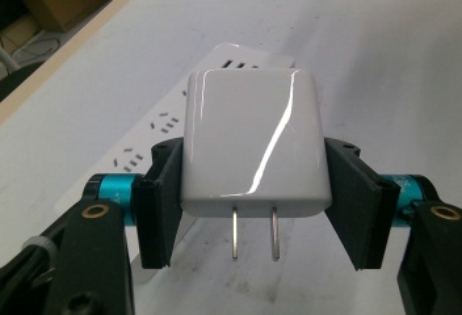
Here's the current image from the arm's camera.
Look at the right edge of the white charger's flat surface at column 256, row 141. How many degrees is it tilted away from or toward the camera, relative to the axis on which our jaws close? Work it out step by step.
Normal (right, down, forward): [-0.02, -0.40, -0.91]
Line between the fingertips: [1.00, 0.00, 0.01]
Result: toward the camera by 2°

